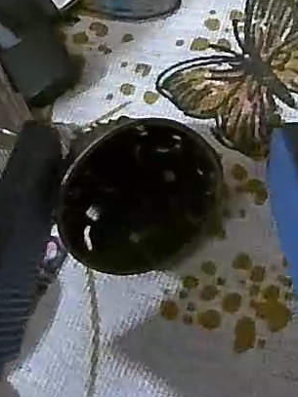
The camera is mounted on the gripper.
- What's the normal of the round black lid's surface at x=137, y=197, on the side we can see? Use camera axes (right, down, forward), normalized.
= [0.18, 0.35, -0.92]
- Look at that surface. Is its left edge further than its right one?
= No
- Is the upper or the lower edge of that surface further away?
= Lower
